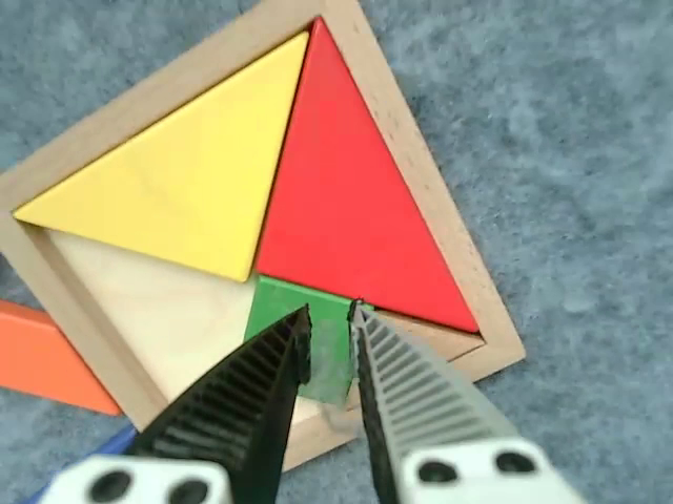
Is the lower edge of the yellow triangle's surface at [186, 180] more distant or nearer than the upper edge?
More distant
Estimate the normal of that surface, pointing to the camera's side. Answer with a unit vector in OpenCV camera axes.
x=-0.04, y=0.28, z=-0.96
